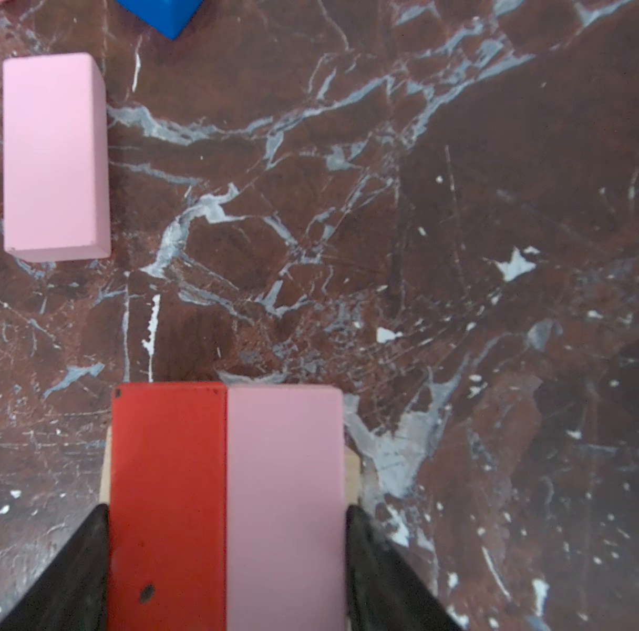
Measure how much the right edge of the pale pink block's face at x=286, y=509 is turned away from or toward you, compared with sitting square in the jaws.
Toward by 1°.
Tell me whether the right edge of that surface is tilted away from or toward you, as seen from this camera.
Away.
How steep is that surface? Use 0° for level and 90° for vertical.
3°.
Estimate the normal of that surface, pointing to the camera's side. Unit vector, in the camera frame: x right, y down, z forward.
[0.25, -0.14, -0.96]
